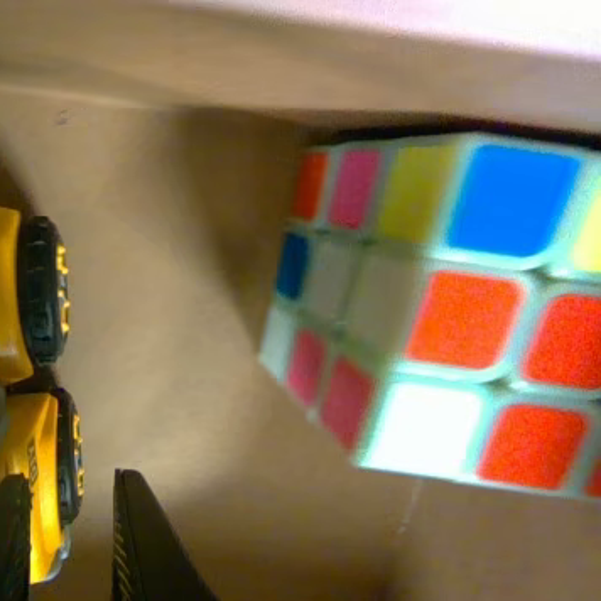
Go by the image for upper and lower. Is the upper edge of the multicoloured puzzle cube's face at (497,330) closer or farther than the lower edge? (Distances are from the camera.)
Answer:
Closer.
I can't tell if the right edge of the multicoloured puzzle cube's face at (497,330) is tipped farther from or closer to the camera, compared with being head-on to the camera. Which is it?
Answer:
Farther.
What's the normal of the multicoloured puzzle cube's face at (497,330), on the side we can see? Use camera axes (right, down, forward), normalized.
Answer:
(0.35, 0.28, -0.90)
